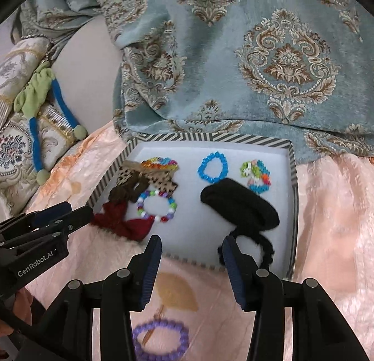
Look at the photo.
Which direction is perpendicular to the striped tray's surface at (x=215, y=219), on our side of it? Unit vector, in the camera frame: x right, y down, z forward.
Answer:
(-0.26, -0.65, -0.72)
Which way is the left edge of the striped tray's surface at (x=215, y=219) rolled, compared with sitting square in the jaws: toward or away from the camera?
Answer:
Away from the camera
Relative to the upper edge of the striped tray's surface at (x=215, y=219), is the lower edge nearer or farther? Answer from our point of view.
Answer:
Nearer
